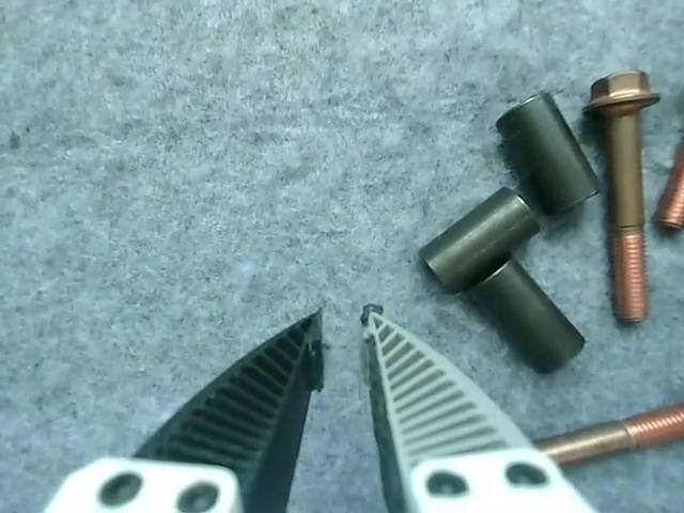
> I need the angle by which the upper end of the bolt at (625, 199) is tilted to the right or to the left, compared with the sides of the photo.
To the left by 4 degrees.
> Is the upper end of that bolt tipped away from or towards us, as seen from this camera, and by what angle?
Towards us by 1 degree.
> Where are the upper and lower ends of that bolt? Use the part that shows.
(616, 73) and (633, 322)
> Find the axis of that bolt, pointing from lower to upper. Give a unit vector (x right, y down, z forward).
[-0.11, -0.99, -0.07]
